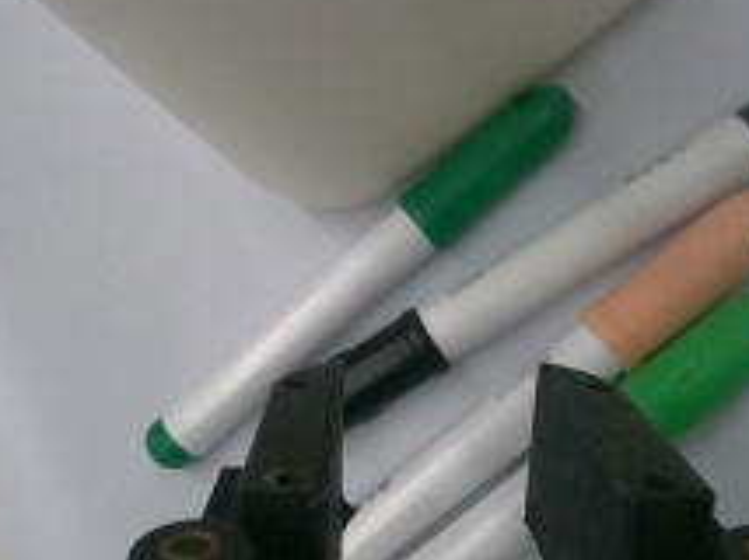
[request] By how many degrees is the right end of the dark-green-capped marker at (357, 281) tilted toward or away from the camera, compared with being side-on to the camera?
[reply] 5° toward
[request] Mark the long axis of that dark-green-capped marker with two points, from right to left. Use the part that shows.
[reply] (568, 95) and (155, 460)
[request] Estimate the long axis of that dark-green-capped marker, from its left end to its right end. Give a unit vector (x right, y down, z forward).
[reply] [0.75, -0.66, -0.05]
